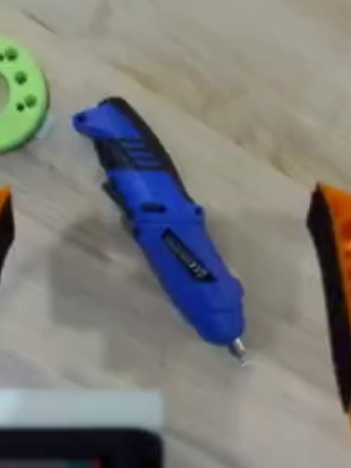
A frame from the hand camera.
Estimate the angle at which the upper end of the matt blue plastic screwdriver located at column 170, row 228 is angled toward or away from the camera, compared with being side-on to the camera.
2° toward the camera.
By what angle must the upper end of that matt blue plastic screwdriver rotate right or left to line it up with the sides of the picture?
Turn it 28° right.
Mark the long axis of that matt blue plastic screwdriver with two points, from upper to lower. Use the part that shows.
column 103, row 100 and column 241, row 362
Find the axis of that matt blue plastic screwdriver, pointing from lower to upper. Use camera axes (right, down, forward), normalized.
(-0.46, -0.89, -0.05)
